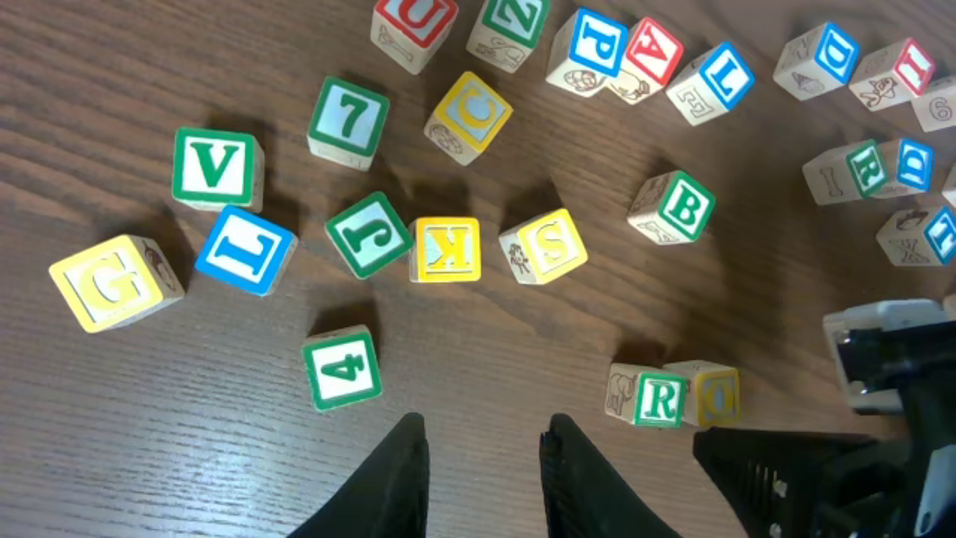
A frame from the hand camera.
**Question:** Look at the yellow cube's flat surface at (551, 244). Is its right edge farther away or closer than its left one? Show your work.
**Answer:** Normal (right, down, forward): [0.27, 0.01, -0.96]
Result: farther away

